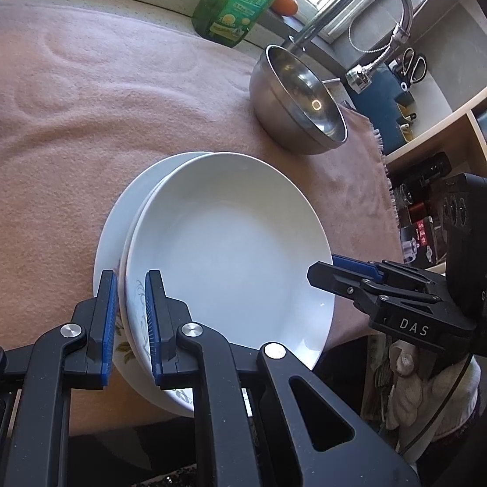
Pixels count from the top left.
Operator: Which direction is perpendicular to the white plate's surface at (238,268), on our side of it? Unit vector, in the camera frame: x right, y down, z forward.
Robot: [0.64, -0.11, -0.76]
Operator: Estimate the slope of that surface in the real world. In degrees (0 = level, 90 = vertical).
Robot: 6 deg
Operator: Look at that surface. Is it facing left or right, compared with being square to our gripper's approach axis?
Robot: Right
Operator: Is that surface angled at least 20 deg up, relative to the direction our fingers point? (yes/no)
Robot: Yes
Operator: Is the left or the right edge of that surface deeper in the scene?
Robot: The right edge
